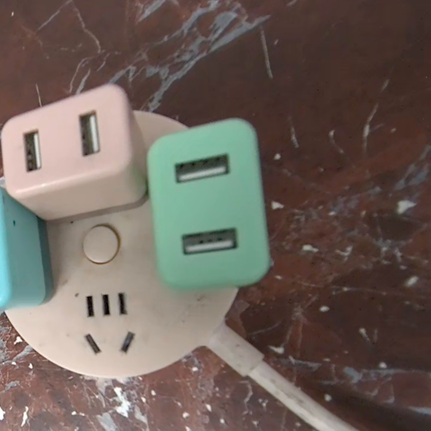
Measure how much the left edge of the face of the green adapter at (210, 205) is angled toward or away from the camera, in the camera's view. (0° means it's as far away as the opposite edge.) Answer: Toward by 3 degrees
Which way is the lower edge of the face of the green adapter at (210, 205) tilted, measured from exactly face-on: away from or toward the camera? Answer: Toward
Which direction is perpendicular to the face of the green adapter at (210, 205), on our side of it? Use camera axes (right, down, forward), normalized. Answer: [0.07, -0.16, -0.98]
